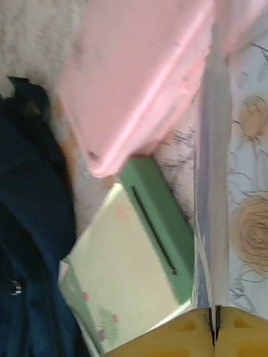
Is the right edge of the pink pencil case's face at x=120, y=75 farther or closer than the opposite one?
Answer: closer
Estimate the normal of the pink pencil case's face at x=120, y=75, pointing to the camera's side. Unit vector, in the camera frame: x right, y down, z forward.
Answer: [-0.83, 0.06, -0.56]
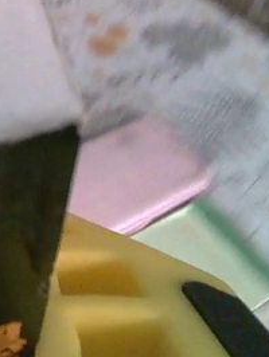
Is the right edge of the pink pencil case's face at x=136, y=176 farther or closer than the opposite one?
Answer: farther
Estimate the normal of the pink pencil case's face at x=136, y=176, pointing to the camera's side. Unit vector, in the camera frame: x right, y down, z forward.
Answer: [0.31, -0.56, -0.77]
